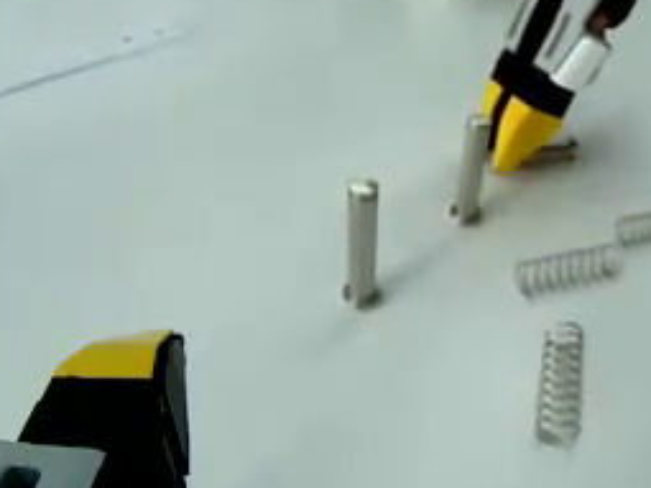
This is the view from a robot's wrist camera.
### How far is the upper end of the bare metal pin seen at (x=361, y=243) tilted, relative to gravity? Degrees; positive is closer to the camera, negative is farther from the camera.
1

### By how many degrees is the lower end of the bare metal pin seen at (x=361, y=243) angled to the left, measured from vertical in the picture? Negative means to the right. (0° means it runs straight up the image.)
1

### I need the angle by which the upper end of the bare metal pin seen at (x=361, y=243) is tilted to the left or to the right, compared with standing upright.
0 degrees

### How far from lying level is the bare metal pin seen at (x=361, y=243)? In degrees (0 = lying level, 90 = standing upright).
89 degrees

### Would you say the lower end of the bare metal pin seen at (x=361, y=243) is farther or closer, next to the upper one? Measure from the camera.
farther

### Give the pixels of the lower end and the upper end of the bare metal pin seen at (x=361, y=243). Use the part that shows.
(x=361, y=307) and (x=362, y=179)

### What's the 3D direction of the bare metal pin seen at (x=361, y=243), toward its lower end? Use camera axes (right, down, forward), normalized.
[0.02, 0.74, 0.67]

